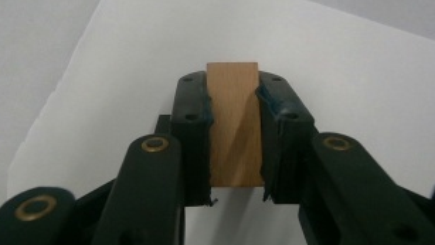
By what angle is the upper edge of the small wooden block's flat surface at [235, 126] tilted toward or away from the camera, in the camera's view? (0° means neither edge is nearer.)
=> 1° toward the camera
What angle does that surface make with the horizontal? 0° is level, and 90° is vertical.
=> 8°
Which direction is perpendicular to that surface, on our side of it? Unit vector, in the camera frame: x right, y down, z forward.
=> [-0.03, 0.01, -1.00]
